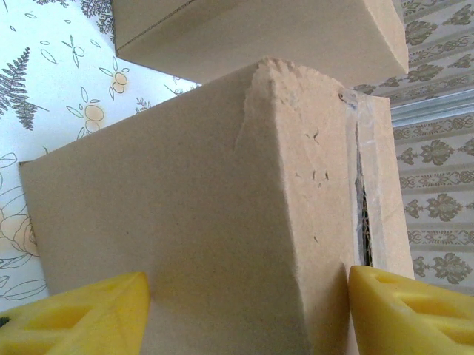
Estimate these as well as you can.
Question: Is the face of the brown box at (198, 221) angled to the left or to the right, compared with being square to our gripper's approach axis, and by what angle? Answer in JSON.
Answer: {"direction": "left", "degrees": 35}

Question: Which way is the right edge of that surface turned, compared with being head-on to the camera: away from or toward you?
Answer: Toward.

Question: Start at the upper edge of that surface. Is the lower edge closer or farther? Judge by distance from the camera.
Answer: Farther.

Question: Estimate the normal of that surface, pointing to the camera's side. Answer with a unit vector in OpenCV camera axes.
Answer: [-0.57, 0.11, -0.81]

